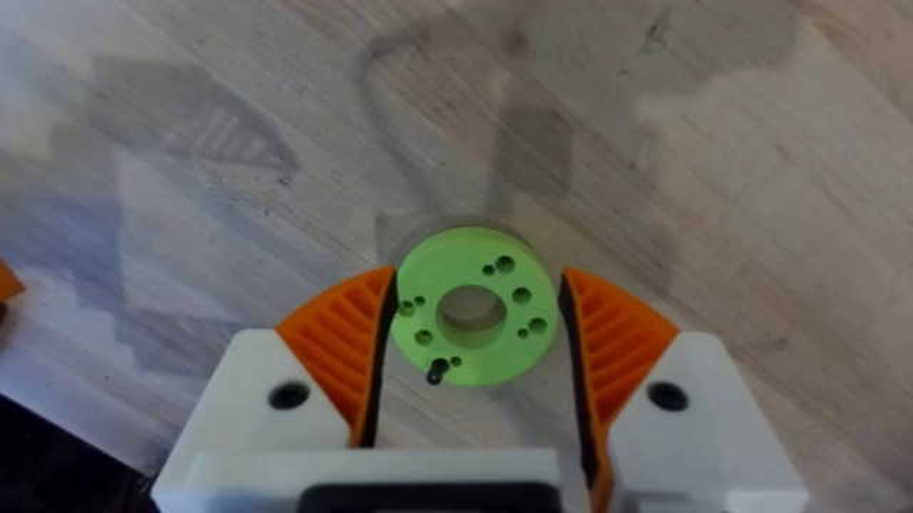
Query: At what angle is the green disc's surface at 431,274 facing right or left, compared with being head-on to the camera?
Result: 8 deg left.
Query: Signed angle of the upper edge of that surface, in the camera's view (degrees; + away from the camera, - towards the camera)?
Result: -24
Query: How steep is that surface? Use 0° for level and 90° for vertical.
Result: 1 deg.
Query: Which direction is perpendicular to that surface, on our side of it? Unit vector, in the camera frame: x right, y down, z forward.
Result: x=-0.08, y=0.37, z=-0.92
